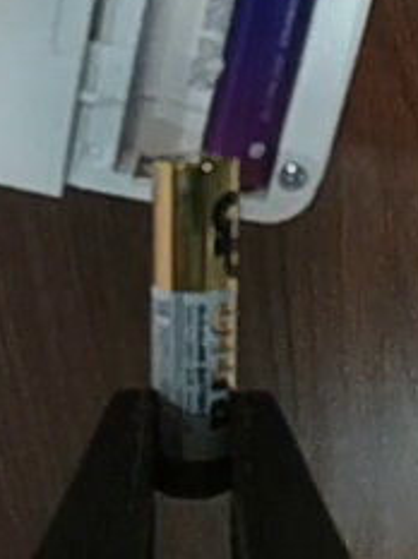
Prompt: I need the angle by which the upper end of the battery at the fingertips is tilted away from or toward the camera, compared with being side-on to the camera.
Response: 13° toward the camera.

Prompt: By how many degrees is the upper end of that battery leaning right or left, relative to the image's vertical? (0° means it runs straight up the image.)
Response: 1° right.

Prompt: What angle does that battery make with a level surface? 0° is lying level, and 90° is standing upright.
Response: 8°.

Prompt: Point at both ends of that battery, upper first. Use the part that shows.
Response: (199,159) and (194,495)

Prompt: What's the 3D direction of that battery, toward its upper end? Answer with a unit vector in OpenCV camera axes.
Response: (0.01, -0.99, -0.16)

